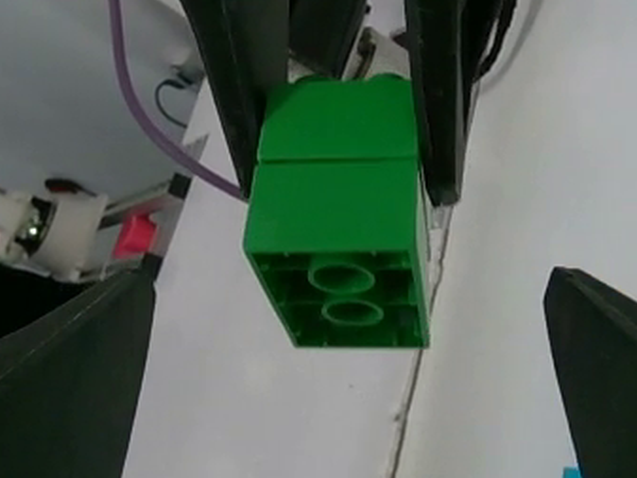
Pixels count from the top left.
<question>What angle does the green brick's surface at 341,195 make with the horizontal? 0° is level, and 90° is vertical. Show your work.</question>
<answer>Normal (right, down, forward): x=-0.13, y=-0.48, z=-0.87
Up: x=-0.80, y=-0.37, z=-0.48
Result: 45°.</answer>
